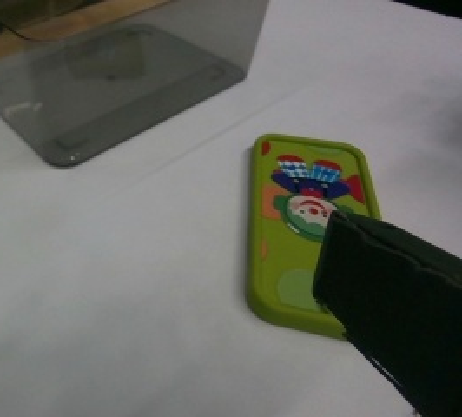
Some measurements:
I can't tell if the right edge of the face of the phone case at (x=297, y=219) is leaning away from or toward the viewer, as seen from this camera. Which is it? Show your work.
Normal (right, down, forward): x=0.23, y=-0.66, z=-0.72
Result: Away from the viewer
